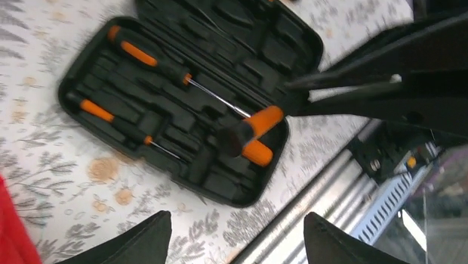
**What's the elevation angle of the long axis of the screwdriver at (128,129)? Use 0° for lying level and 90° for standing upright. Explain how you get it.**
Ends: left (67,93); right (180,159)
Axis, right to left (right, down, forward): x=-0.84, y=-0.53, z=-0.15
Up: x=0.32, y=-0.32, z=-0.89
Result: 2°

